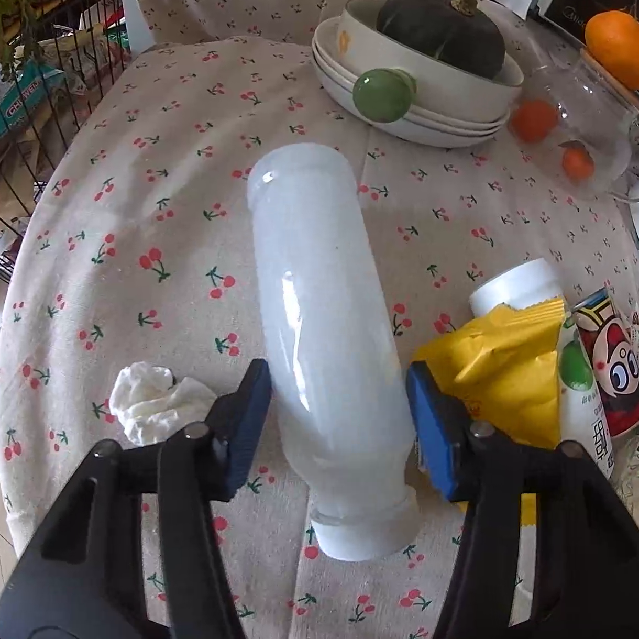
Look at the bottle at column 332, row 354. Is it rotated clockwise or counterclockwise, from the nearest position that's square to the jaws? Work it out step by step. Ends: upper column 299, row 143; lower column 370, row 560
Axis, lower to upper (right, down, forward): [-0.15, -0.96, 0.22]
Fingers: [0.04, -0.36, 0.93]
Result: CCW
